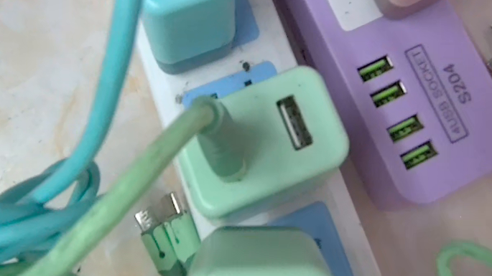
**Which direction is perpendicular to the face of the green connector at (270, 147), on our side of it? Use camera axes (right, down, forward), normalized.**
(-0.03, -0.14, -0.99)

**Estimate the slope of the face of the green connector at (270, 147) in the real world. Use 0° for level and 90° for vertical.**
4 degrees

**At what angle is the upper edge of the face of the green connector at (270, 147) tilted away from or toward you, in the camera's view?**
Away from me by 7 degrees

